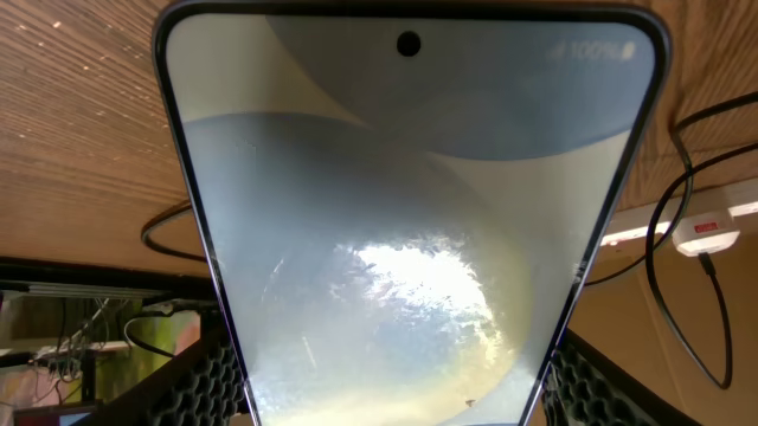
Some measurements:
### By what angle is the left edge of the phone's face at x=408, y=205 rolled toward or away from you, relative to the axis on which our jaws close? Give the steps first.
Normal (right, down, forward): (-0.03, 0.50, -0.87)
Line between the fingertips: (1.00, 0.01, 0.00)
Result: Away by 1°.

